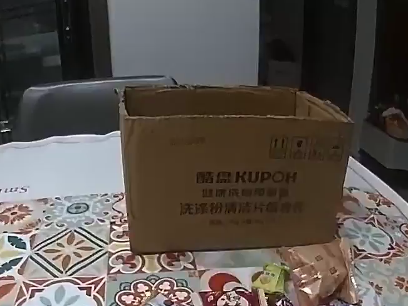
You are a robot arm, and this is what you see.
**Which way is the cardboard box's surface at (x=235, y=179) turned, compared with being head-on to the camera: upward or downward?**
Downward.

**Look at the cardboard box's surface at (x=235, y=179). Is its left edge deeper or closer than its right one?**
Closer.

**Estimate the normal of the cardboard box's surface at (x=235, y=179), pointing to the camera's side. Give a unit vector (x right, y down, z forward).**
x=0.17, y=0.37, z=-0.91

